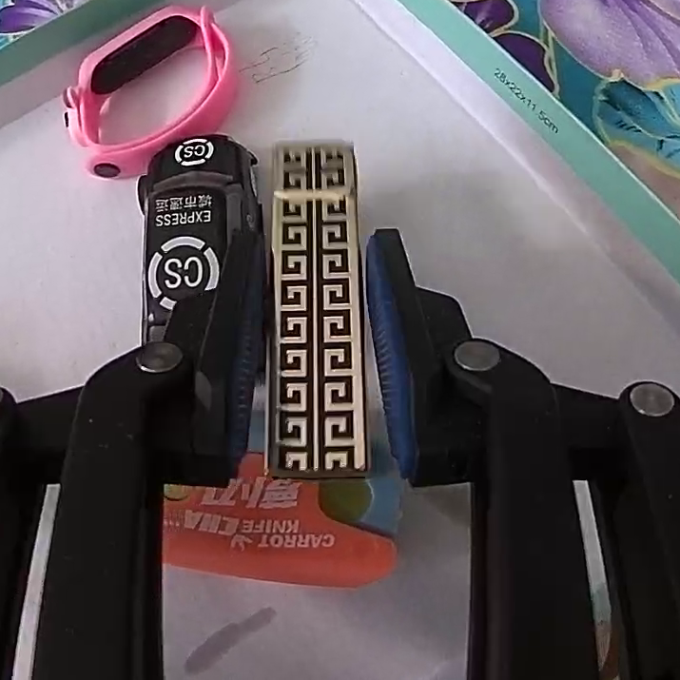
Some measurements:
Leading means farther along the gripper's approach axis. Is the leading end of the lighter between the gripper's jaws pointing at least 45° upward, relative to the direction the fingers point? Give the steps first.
Ends: upper (316,141); lower (318,480)
Axis, lower to upper (right, down, forward): [-0.02, -0.96, 0.27]
Fingers: [-0.05, -0.62, 0.78]
Result: No
